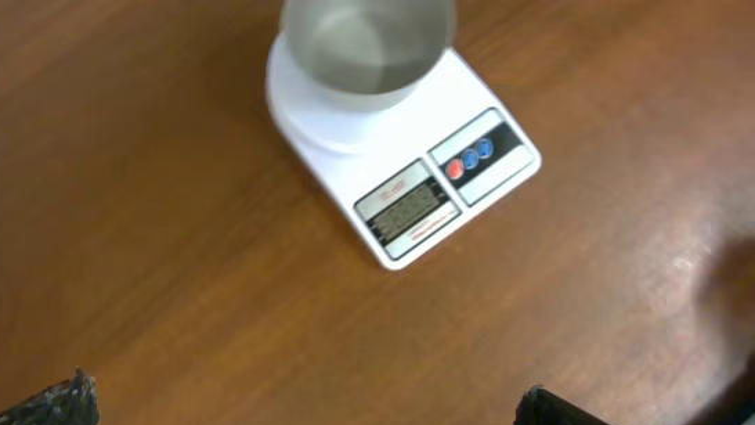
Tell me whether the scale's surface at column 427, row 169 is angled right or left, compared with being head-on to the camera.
right
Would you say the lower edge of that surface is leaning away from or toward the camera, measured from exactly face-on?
toward
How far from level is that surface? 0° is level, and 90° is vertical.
6 deg
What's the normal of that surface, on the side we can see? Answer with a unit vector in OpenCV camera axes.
x=0.11, y=-0.20, z=-0.97
